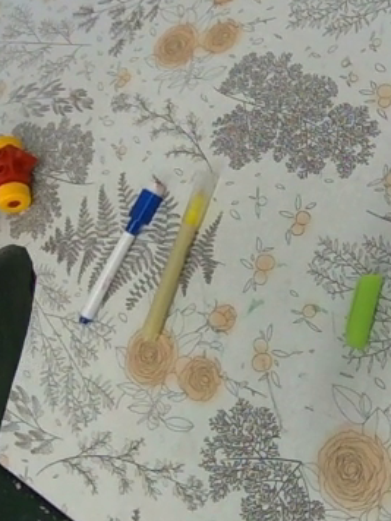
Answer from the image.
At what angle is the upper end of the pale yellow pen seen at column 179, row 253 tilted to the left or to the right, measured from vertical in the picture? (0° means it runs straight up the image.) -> 20° to the right.
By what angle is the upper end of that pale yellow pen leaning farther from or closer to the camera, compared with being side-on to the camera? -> 7° farther from the camera.
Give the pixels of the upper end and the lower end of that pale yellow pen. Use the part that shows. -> column 210, row 171 and column 148, row 339
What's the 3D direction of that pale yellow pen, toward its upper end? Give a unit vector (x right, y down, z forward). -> [0.34, -0.93, 0.12]
